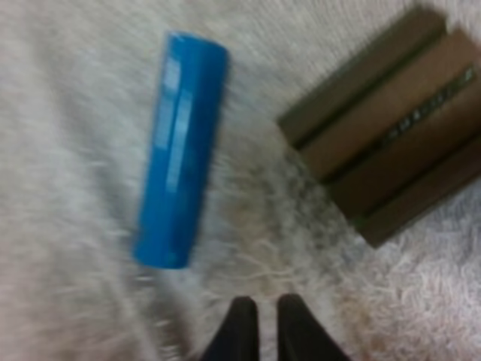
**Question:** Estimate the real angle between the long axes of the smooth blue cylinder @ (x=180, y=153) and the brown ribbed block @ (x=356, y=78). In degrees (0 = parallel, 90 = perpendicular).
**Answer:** 41°

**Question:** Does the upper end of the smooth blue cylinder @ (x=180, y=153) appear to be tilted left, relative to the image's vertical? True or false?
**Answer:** false

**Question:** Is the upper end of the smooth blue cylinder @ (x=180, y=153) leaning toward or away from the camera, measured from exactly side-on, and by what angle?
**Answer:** 4° toward

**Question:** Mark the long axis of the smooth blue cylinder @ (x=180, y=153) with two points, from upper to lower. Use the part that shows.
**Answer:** (x=200, y=36) and (x=161, y=267)

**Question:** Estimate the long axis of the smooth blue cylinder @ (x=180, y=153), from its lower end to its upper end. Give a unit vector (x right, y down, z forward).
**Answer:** x=0.18, y=-0.98, z=-0.10

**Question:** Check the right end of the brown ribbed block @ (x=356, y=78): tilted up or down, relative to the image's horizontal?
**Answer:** up

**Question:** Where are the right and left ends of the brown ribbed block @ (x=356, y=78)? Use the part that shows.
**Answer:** (x=439, y=10) and (x=284, y=137)

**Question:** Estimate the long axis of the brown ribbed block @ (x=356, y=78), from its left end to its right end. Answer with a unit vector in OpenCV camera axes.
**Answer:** x=0.75, y=-0.61, z=-0.27

